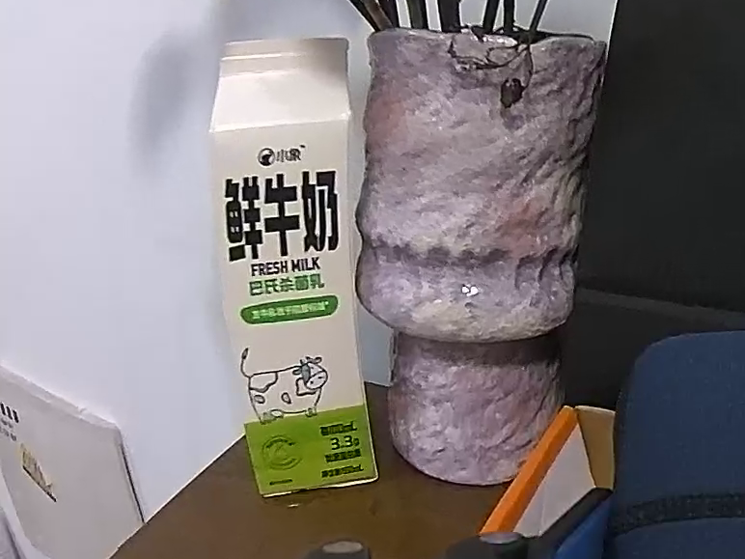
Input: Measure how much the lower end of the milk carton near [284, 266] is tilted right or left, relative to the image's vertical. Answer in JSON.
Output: {"direction": "right", "degrees": 6}
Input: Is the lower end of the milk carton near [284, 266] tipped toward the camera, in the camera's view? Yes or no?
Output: no
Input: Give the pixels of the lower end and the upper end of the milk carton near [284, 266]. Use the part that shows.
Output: [324, 490] and [275, 39]
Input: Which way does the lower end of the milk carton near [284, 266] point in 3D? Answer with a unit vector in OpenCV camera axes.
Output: x=0.09, y=0.95, z=0.29
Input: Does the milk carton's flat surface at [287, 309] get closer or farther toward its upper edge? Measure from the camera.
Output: closer
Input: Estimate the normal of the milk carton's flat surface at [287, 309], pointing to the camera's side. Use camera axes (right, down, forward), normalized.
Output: x=0.09, y=0.31, z=-0.95
